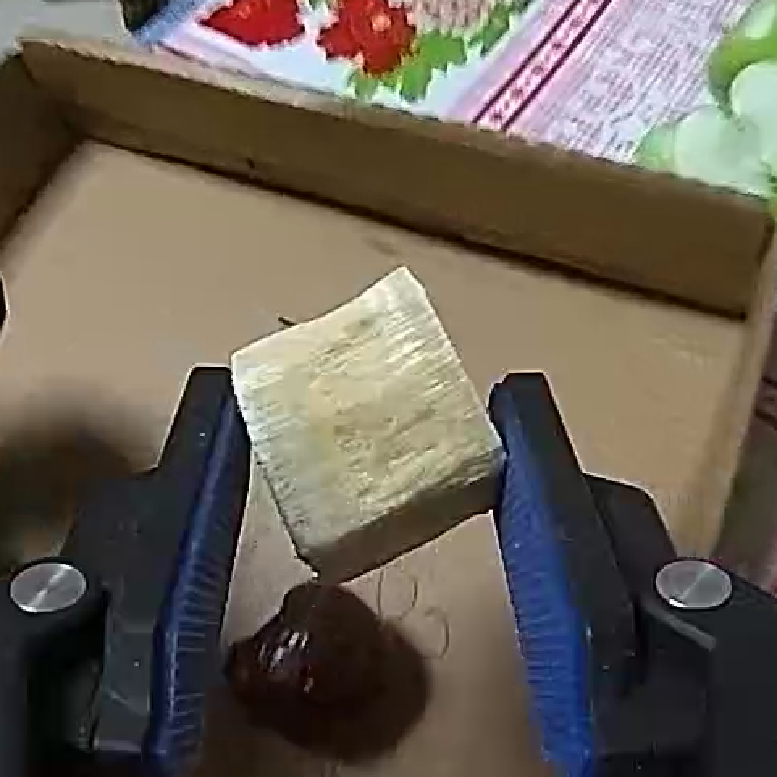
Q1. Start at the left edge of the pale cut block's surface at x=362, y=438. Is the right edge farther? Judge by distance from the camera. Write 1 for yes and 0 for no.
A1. 0

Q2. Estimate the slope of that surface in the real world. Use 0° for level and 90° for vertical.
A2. 16 degrees

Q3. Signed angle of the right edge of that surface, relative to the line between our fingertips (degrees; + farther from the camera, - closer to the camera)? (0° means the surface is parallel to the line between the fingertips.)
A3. -10

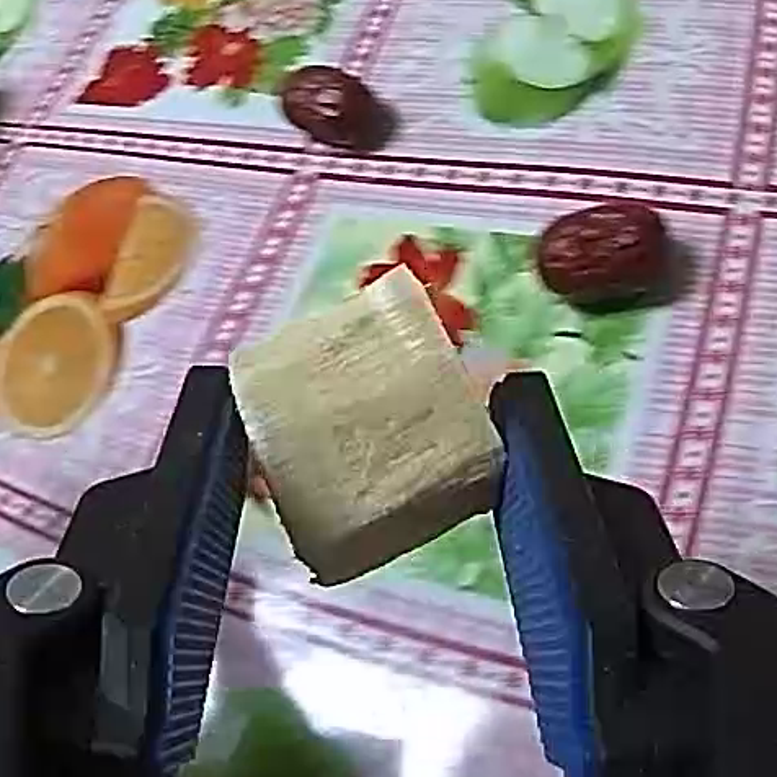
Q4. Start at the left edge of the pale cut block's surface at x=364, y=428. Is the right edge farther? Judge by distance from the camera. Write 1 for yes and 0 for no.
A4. 0

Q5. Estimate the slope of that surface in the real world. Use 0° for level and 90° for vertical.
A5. 4 degrees

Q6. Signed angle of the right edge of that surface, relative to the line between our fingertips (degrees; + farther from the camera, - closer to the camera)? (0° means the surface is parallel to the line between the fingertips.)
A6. -19

